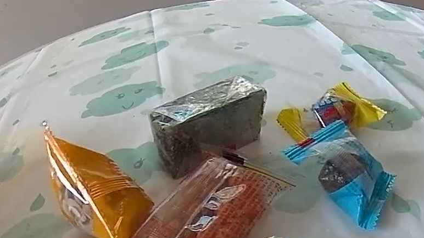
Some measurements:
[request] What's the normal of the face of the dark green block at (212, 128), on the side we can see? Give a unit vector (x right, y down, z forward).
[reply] [0.51, 0.41, -0.75]
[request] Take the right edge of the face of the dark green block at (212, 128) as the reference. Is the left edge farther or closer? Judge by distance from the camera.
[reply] closer
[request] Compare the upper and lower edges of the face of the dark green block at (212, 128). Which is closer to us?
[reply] upper
